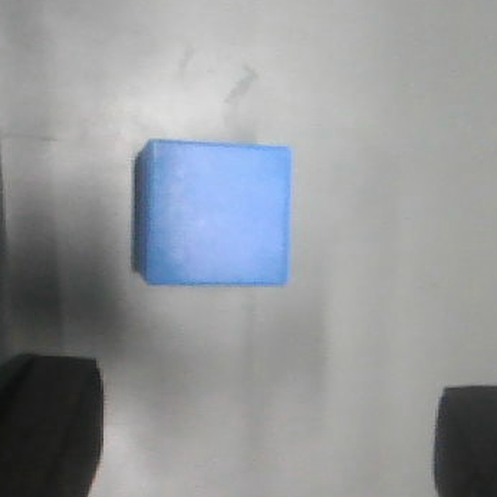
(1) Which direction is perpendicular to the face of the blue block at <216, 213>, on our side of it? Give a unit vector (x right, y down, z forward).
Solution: (0.28, 0.09, -0.95)
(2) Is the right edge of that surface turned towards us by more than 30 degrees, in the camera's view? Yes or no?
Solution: no
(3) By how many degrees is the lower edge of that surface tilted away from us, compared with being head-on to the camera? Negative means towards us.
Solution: 3
